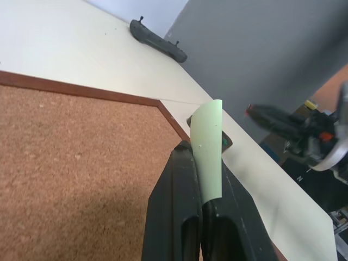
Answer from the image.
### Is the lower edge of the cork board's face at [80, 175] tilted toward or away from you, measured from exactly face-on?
toward

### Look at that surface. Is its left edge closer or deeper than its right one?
closer

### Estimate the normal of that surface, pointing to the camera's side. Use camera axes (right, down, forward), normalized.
(0.58, -0.70, -0.42)

